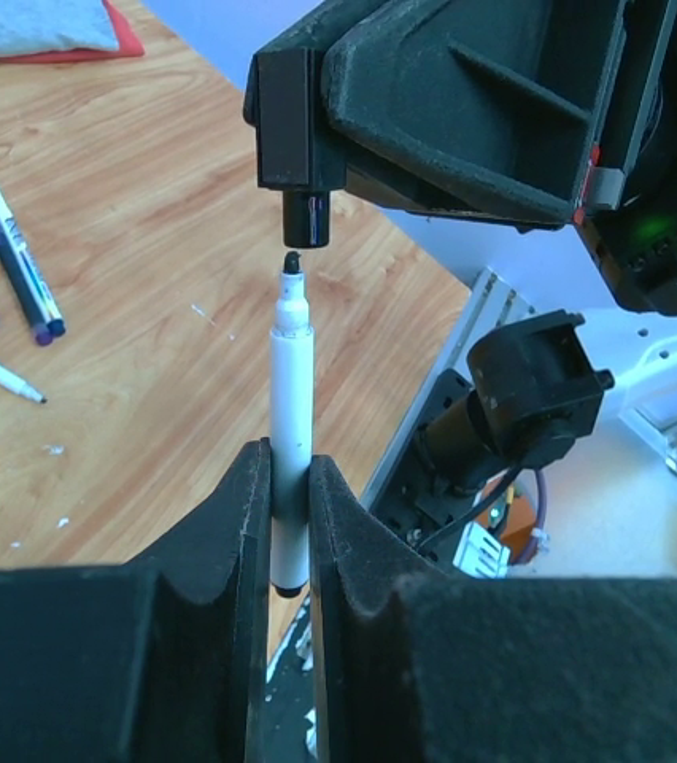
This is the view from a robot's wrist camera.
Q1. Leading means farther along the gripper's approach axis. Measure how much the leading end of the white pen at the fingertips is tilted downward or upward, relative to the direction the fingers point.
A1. 63 degrees up

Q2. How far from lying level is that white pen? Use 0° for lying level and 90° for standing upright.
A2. 49 degrees

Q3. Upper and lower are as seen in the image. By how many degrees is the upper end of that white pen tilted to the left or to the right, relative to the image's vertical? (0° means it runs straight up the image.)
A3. 1 degree right

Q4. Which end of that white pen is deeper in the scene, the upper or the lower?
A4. lower

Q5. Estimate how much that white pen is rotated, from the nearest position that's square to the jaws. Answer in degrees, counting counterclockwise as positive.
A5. 0

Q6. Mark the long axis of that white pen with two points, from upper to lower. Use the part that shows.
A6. (293, 251) and (287, 596)

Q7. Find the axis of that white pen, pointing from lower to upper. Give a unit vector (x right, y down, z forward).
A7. [0.05, -0.93, -0.37]

